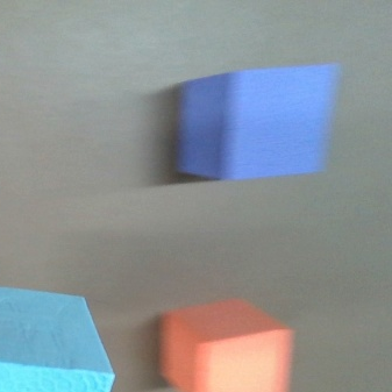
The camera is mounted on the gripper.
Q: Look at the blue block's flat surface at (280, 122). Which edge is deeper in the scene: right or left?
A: right
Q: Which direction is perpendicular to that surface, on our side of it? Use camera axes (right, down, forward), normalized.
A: x=0.48, y=0.18, z=-0.86
